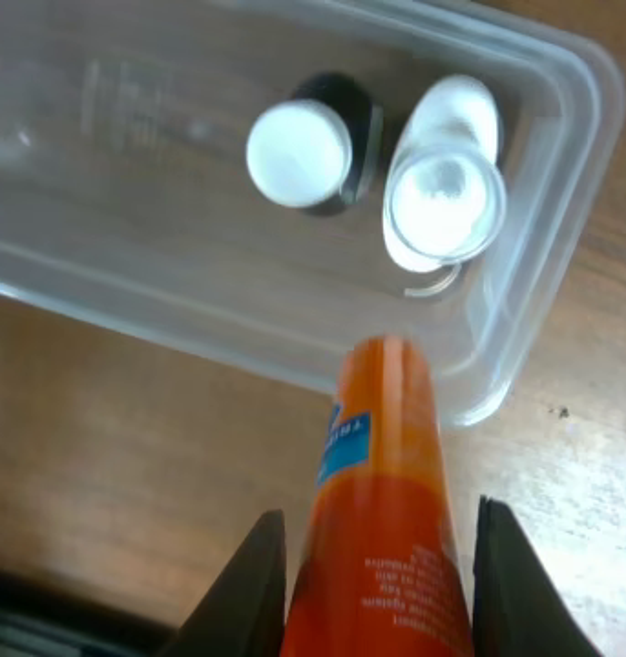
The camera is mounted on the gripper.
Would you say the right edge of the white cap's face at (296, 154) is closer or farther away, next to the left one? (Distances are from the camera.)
closer
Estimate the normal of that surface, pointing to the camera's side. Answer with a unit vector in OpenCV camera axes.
x=-0.13, y=0.29, z=-0.95
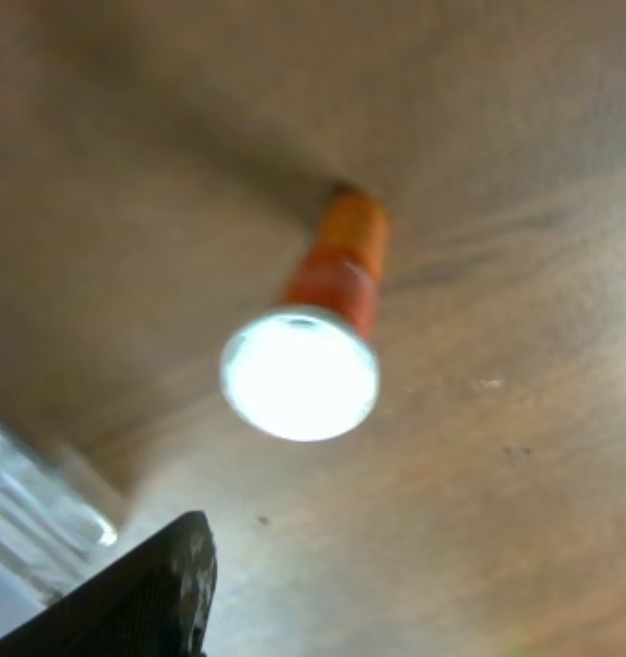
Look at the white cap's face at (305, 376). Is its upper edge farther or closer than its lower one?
closer
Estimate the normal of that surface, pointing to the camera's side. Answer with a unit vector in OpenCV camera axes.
x=-0.19, y=0.43, z=-0.88
